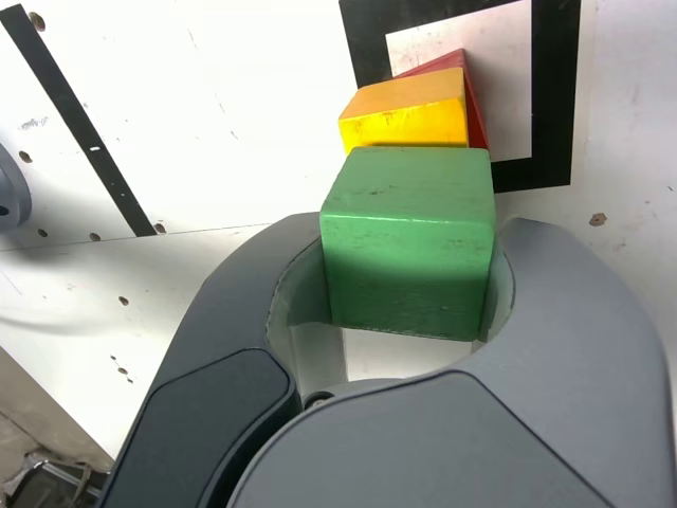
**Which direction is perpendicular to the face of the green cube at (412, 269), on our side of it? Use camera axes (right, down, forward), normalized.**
[-0.24, 0.52, -0.82]

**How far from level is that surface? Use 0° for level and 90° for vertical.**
5°

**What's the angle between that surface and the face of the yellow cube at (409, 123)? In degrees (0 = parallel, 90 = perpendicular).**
2°

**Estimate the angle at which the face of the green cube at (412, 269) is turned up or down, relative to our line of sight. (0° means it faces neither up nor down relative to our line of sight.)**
Down by 33°

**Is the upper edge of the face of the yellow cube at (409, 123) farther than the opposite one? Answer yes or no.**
No

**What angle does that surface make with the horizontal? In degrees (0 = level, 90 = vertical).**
3°

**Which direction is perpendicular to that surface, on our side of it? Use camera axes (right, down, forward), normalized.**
[-0.25, 0.54, -0.80]

